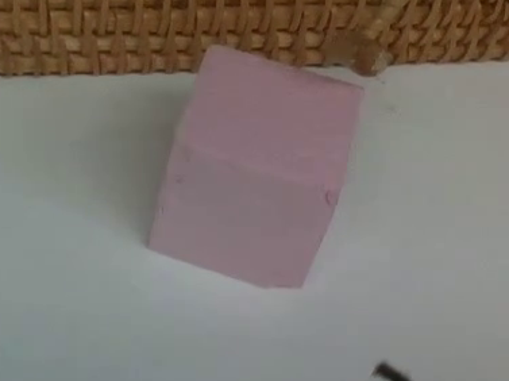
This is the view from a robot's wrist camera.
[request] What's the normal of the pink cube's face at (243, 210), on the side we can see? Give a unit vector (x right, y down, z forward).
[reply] (-0.17, 0.67, -0.72)
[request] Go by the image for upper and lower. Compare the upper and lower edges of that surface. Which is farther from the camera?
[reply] the lower edge
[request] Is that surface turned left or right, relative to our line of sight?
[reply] left
